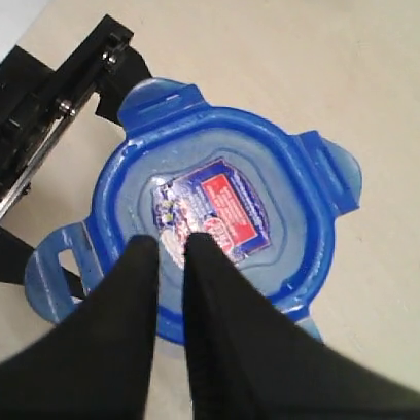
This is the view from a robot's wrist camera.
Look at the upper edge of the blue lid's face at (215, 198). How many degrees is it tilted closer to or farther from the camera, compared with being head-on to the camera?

Farther by 17 degrees

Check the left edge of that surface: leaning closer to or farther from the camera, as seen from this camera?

Closer

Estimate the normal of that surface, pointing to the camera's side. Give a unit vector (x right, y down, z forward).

(0.13, -0.26, -0.96)

